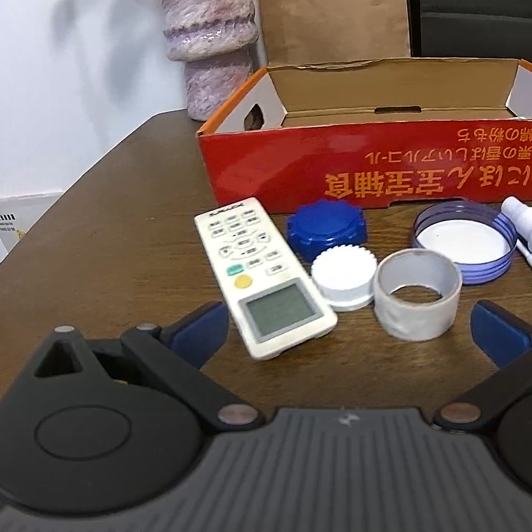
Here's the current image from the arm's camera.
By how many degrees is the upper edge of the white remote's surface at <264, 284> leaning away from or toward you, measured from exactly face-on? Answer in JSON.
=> {"direction": "away", "degrees": 41}
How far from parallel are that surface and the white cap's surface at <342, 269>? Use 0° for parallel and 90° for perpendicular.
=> 5 deg
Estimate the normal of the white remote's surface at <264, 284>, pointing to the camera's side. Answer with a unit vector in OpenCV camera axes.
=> (-0.15, -0.68, -0.71)
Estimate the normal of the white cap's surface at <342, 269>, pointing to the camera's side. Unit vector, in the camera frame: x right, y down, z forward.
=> (-0.19, -0.73, -0.66)
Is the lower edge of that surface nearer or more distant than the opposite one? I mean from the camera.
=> Nearer
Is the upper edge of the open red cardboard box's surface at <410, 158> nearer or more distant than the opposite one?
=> Nearer
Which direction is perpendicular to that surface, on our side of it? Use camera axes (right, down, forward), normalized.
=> (-0.17, 0.70, -0.69)
